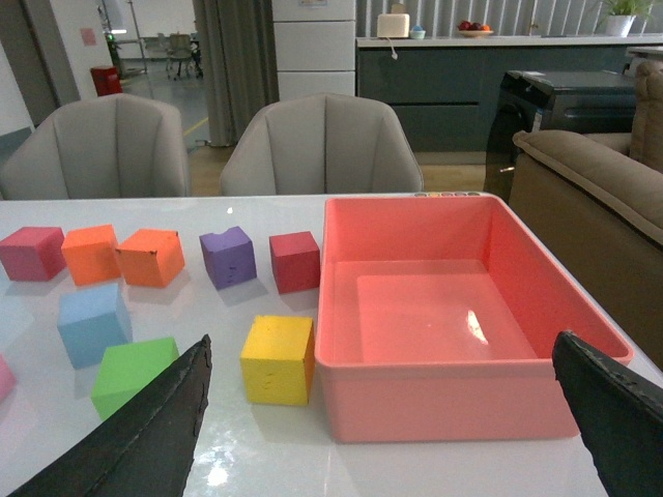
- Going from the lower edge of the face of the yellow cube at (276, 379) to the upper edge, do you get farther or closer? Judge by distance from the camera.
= closer
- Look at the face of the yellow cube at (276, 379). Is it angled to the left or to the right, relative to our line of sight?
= to the left
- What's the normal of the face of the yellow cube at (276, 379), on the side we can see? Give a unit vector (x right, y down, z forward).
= (-0.11, 0.50, -0.86)
